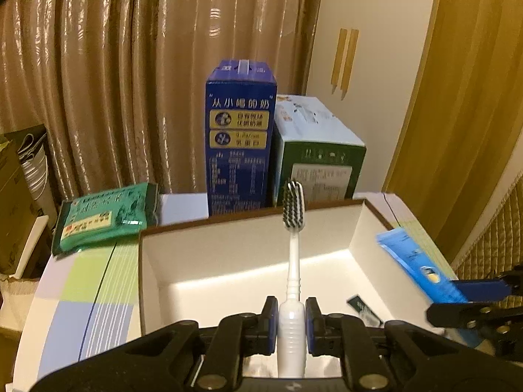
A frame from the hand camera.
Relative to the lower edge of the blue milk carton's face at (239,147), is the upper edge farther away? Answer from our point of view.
No.
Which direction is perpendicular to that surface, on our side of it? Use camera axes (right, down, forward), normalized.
(0.06, 0.57, -0.82)
